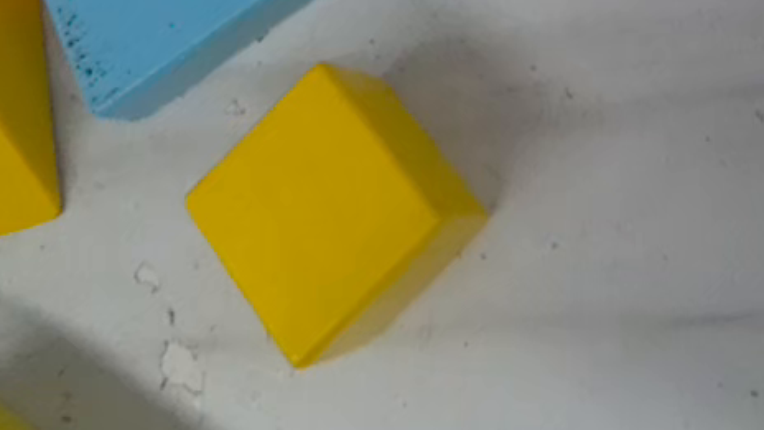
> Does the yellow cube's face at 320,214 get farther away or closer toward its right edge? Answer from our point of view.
closer
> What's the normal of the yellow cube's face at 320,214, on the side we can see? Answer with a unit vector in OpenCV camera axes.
(-0.31, 0.06, -0.95)
